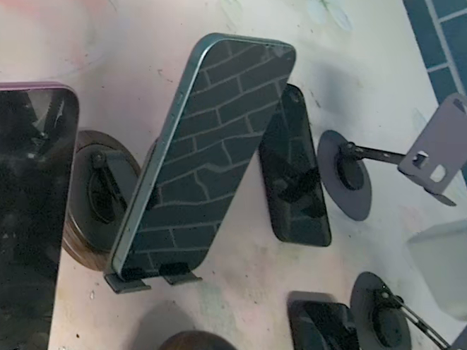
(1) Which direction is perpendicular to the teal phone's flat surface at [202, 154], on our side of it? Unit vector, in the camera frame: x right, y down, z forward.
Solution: (0.69, 0.52, -0.51)
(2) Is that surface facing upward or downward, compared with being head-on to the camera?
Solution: downward
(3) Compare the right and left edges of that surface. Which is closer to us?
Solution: the left edge
